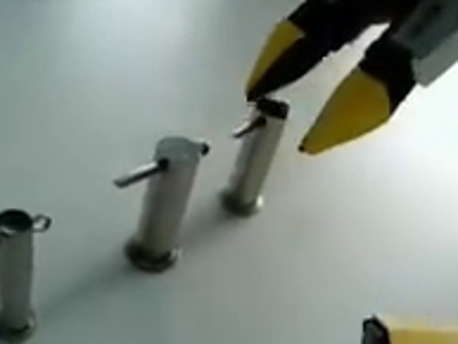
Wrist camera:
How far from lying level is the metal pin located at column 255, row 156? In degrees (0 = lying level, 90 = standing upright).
88°.

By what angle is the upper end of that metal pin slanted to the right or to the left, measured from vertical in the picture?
18° to the right.

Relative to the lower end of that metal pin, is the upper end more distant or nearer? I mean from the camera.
Nearer.

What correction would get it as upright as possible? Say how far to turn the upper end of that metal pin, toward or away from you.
Turn it 1° toward me.

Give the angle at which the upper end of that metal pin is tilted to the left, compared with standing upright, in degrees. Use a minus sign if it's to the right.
2

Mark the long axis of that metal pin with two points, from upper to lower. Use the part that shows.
column 273, row 99 and column 236, row 213

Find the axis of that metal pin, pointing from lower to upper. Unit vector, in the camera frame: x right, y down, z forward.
(0.24, -0.79, -0.56)

